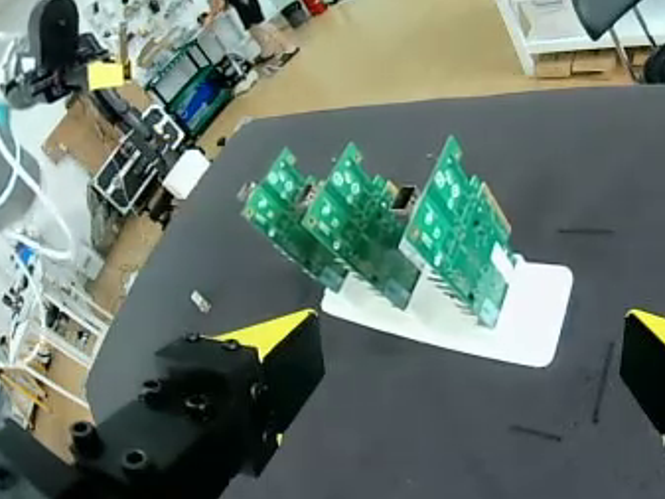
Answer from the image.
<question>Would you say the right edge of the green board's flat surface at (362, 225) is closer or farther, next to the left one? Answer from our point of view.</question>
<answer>farther</answer>
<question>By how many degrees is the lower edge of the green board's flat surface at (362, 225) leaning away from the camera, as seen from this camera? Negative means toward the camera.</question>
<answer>7</answer>
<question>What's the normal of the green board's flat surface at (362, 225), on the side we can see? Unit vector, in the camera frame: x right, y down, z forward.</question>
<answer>(0.64, 0.13, -0.75)</answer>
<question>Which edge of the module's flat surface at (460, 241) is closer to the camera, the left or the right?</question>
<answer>the left edge</answer>
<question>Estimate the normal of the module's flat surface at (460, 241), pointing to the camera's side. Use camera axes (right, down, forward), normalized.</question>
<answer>(0.65, 0.12, -0.75)</answer>
